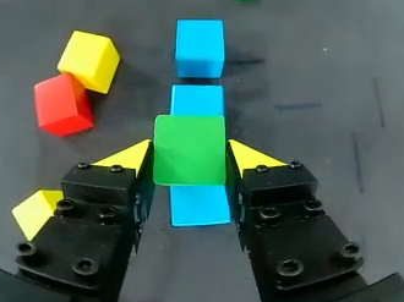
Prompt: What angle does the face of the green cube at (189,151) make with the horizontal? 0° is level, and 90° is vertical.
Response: 1 degree

